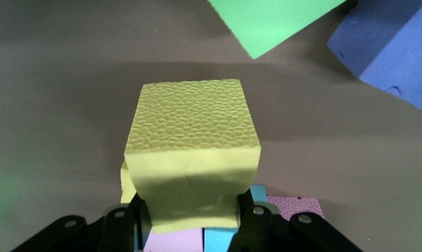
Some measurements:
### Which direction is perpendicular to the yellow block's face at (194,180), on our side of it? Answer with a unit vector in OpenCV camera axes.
(0.06, 0.63, -0.78)

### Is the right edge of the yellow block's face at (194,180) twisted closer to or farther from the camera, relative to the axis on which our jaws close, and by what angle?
3 deg farther

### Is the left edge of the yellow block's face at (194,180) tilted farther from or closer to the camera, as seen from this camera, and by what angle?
2 deg closer

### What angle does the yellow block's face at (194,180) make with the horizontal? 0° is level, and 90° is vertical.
8 deg

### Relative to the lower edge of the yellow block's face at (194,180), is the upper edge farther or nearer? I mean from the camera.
nearer

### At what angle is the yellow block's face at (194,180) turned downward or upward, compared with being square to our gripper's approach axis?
25 deg down

